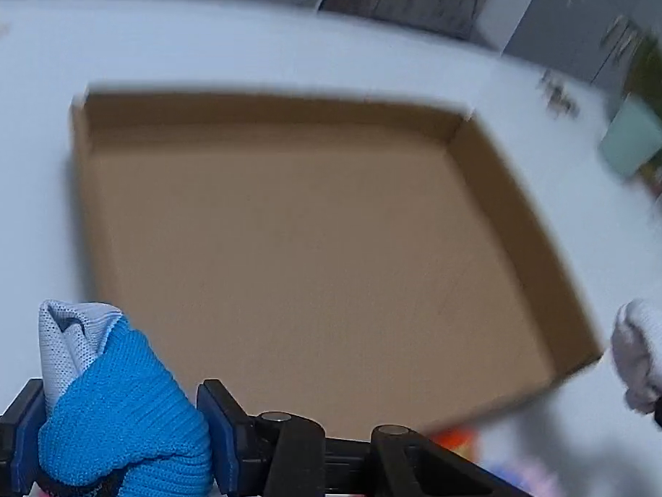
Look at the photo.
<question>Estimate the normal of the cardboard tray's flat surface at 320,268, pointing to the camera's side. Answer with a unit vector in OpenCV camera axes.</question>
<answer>[0.40, -0.53, -0.75]</answer>
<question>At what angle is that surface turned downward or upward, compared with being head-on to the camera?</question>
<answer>Upward by 33°</answer>
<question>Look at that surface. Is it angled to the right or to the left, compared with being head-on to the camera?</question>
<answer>To the right</answer>
